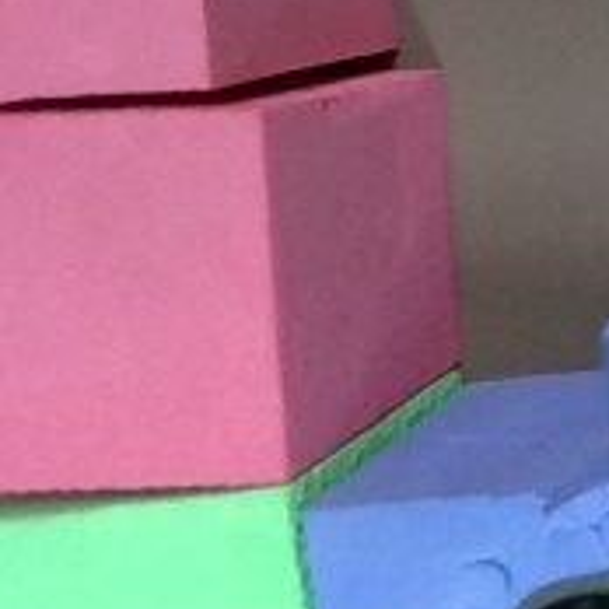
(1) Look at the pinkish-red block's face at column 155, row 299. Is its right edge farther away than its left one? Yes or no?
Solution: no
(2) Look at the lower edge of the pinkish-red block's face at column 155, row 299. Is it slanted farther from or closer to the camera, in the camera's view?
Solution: farther
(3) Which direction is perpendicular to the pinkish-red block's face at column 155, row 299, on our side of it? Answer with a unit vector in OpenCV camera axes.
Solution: (-0.45, 0.26, -0.85)
